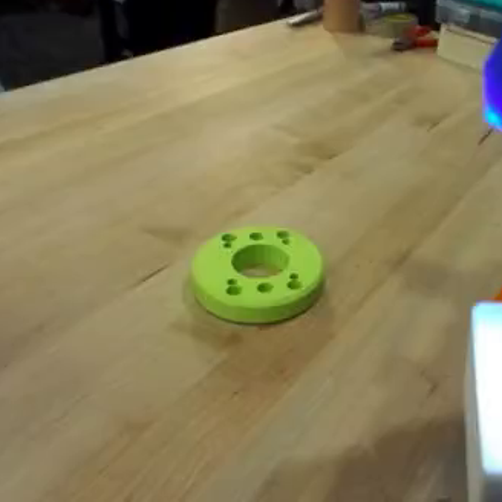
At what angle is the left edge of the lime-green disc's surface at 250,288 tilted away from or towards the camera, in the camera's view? away by 5 deg
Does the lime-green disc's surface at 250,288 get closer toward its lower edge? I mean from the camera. yes
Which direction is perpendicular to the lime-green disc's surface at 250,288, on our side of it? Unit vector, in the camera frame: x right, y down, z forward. x=-0.06, y=-0.72, z=-0.69
